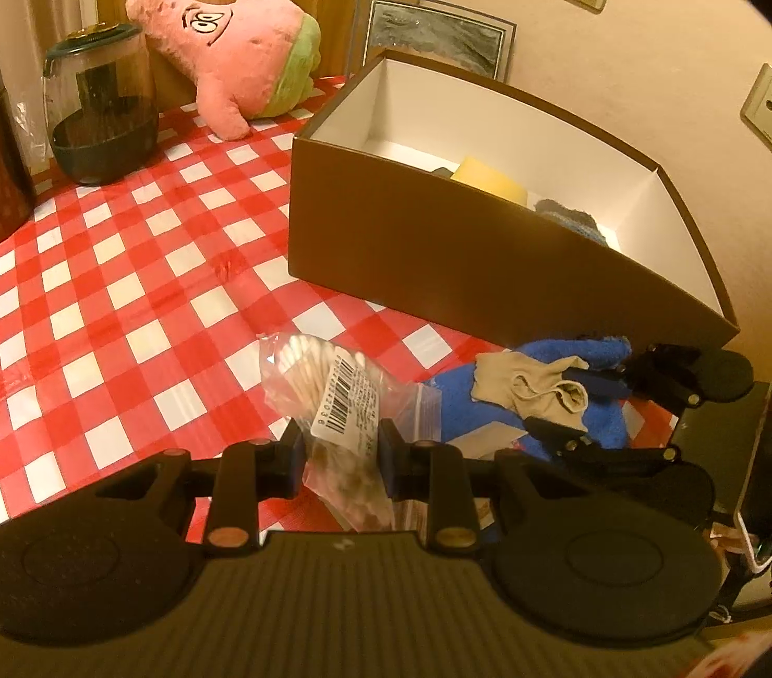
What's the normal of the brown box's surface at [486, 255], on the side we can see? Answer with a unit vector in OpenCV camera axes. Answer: (-0.24, 0.80, -0.56)
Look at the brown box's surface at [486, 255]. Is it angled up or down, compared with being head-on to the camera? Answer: down
